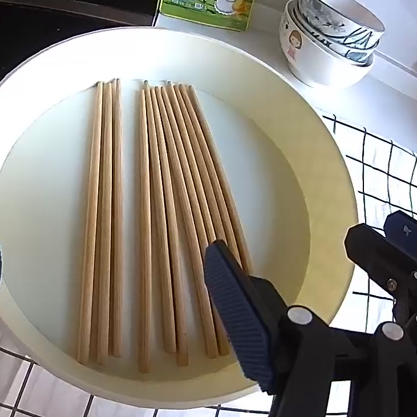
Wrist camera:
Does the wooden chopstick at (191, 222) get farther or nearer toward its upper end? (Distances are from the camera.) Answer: Farther.
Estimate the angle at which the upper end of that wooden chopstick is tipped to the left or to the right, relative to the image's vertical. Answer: 10° to the left.
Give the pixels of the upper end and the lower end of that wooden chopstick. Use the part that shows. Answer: (164, 86) and (210, 358)
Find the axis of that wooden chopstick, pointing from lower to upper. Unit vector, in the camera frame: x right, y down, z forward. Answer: (-0.19, -0.91, 0.36)
